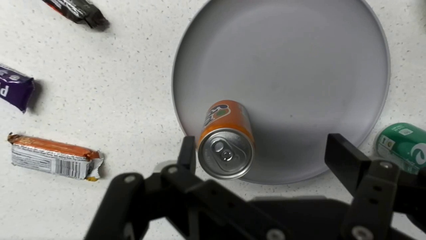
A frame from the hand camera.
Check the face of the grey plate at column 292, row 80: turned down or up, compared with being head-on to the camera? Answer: down
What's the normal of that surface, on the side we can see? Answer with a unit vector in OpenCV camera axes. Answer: [-0.02, 0.29, -0.96]
